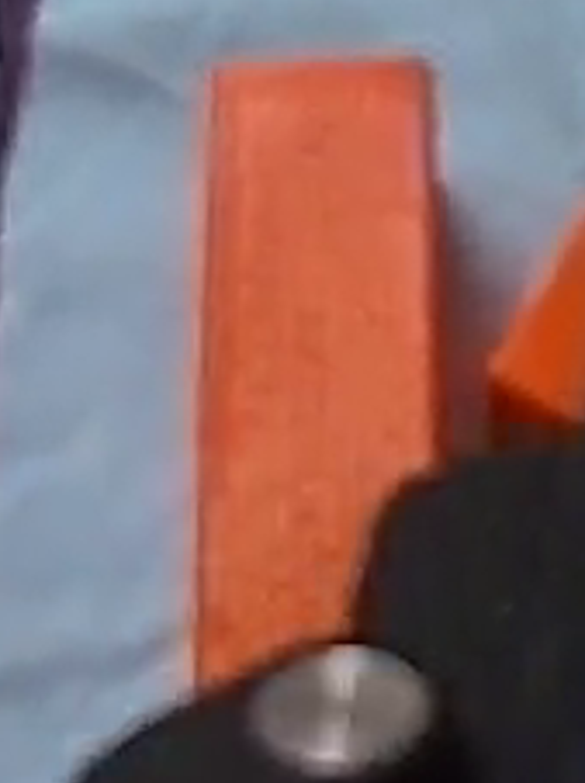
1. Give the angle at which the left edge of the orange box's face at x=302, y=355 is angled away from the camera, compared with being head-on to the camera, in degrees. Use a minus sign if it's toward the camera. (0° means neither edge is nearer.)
8
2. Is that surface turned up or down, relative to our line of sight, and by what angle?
up by 24 deg
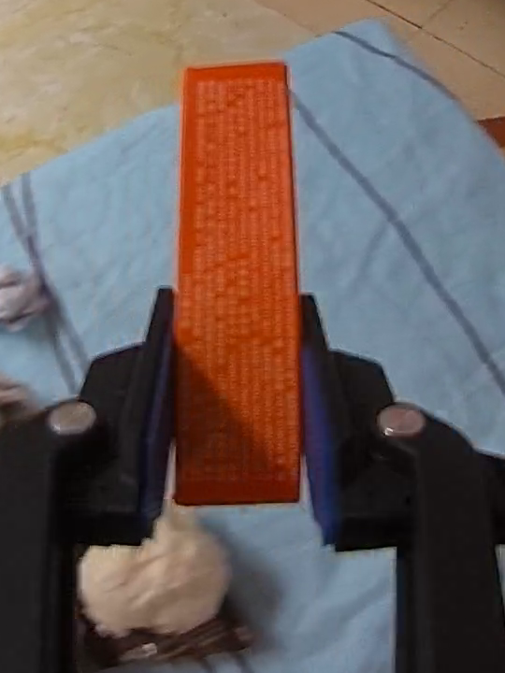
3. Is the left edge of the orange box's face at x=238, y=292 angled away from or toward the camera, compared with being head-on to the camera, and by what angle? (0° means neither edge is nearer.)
away from the camera by 3 deg
